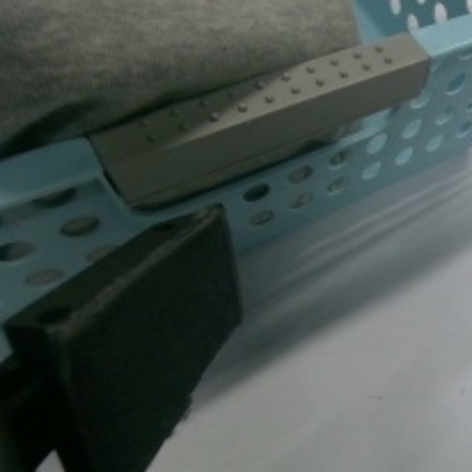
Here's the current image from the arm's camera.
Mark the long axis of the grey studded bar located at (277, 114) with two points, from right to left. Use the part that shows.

(429, 55) and (111, 180)

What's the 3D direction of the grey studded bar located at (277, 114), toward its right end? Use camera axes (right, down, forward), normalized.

(0.89, -0.46, 0.07)

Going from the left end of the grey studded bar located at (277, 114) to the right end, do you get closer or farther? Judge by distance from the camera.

farther

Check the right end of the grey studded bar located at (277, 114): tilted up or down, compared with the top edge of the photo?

up

